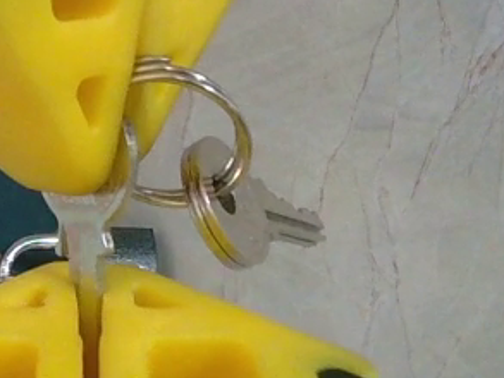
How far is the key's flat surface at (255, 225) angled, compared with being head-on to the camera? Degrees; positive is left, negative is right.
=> -59
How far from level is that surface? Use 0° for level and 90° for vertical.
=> 81°.
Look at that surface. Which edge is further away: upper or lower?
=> Upper.
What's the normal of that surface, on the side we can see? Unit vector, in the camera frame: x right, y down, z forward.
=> (0.84, -0.20, -0.51)
